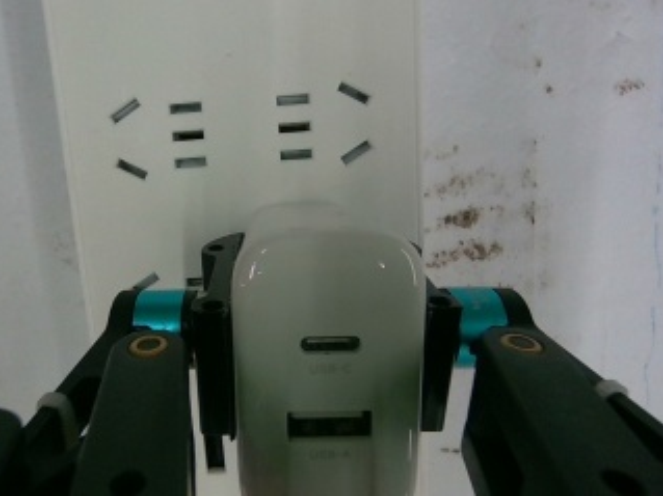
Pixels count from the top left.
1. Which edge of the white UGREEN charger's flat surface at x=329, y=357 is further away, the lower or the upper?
Lower
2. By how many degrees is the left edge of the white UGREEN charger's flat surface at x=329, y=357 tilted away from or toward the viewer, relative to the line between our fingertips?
Away by 2°
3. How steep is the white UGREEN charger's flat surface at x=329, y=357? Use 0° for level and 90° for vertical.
2°
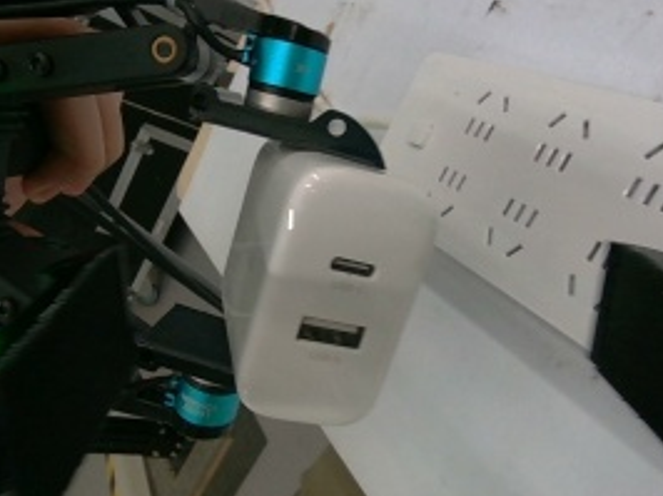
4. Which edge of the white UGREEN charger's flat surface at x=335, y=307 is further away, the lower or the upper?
Lower
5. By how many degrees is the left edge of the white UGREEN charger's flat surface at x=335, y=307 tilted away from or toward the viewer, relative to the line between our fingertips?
Toward by 5°
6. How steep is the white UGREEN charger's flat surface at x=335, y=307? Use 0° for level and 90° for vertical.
69°
